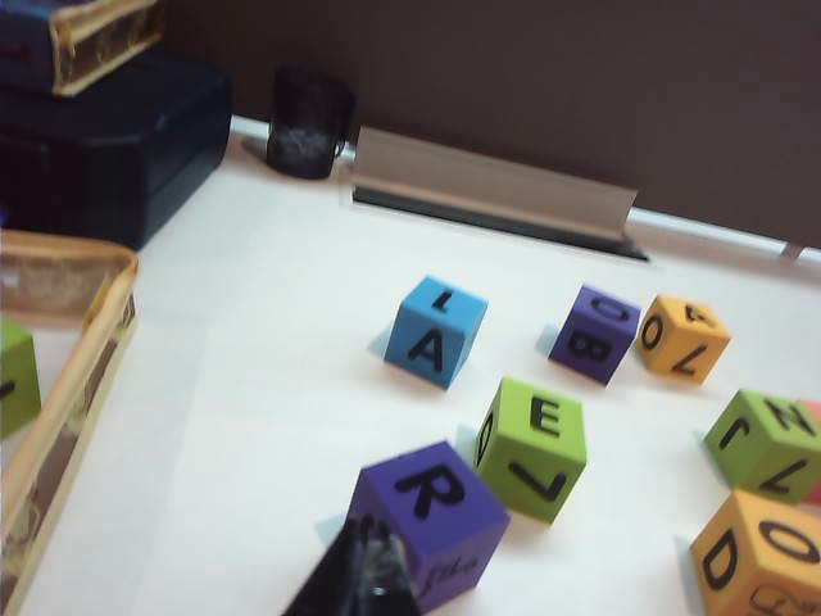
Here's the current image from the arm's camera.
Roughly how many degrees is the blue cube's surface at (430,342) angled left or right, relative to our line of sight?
left by 22°
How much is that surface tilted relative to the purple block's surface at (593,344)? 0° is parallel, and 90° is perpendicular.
2°
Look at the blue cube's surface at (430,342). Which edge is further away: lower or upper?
lower
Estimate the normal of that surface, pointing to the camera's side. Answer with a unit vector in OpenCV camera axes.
[-0.37, 0.39, -0.84]
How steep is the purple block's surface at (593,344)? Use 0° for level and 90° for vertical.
89°
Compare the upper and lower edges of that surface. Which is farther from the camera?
lower
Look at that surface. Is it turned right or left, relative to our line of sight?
left
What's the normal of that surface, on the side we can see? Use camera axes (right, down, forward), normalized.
[-0.40, 0.39, -0.83]
